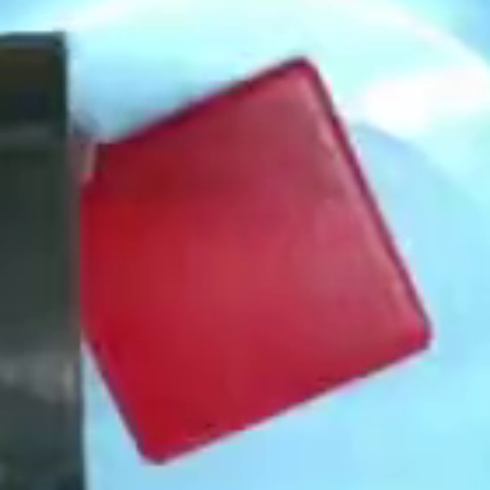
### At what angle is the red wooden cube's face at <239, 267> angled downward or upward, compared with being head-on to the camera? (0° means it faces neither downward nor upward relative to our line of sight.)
Down by 5°.

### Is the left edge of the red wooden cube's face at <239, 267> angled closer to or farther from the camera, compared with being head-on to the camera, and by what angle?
Closer by 2°.

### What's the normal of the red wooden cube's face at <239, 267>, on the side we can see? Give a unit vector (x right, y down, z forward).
(0.05, 0.08, -1.00)

